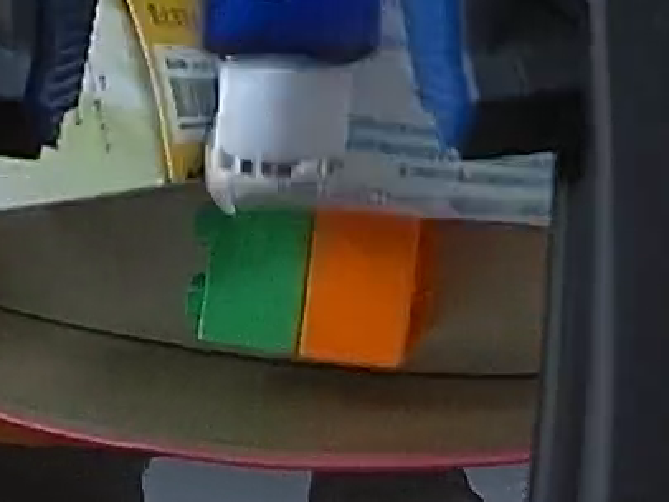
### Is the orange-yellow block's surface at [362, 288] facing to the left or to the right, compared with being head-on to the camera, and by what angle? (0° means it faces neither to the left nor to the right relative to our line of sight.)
11° left

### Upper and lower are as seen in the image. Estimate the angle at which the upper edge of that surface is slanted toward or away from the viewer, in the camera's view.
12° toward

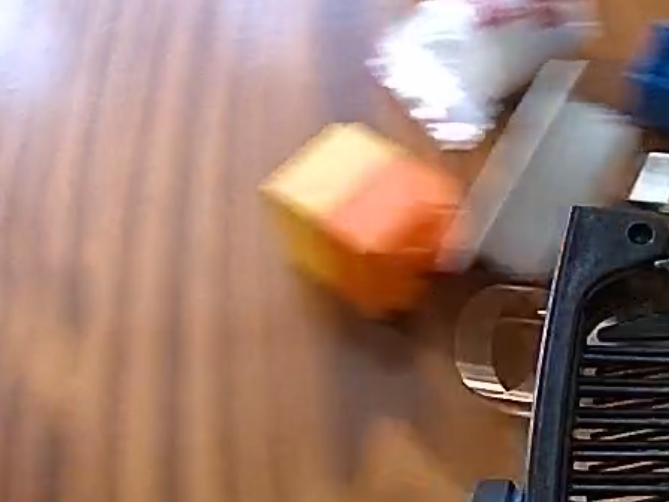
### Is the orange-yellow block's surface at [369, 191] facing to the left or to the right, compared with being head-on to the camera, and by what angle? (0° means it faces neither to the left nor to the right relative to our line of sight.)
6° left

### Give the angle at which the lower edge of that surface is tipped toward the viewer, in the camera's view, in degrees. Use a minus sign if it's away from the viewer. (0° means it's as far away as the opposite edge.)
39

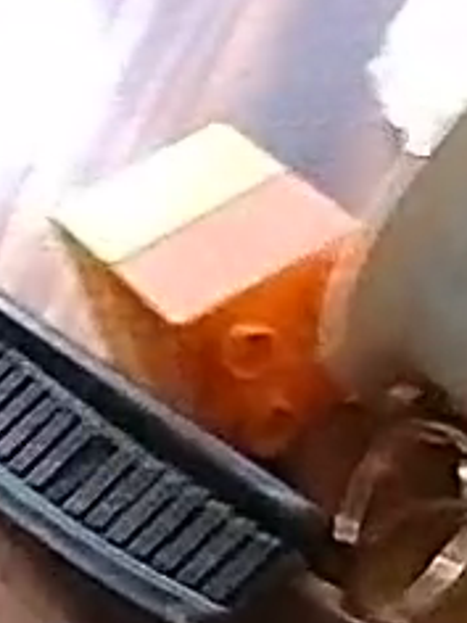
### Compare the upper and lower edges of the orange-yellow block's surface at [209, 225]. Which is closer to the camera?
lower

